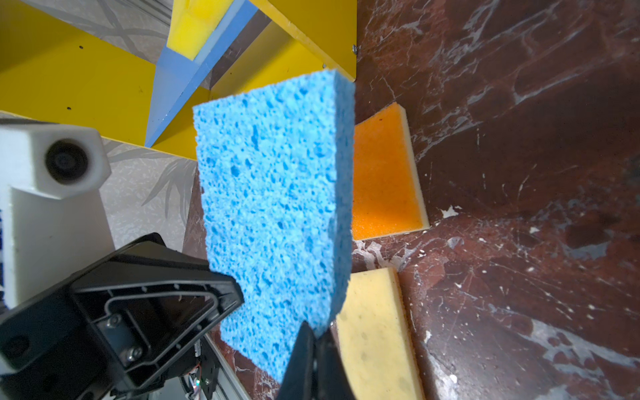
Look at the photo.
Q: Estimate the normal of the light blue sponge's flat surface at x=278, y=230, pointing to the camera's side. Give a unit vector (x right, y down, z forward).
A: x=-0.53, y=0.14, z=-0.84
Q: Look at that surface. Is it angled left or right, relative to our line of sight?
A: Left
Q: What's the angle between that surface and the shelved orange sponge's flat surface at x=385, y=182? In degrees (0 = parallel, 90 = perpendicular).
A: 19 deg
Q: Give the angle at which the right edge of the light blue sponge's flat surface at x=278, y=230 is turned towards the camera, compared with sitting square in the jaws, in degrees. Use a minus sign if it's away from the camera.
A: 35
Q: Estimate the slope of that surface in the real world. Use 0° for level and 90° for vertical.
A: 20 deg
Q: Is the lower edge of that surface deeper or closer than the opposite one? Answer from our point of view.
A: Deeper
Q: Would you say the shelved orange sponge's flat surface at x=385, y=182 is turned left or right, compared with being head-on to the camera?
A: Left
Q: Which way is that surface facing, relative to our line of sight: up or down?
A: Up
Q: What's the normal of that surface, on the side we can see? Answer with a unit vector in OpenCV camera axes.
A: x=-0.68, y=-0.13, z=-0.72
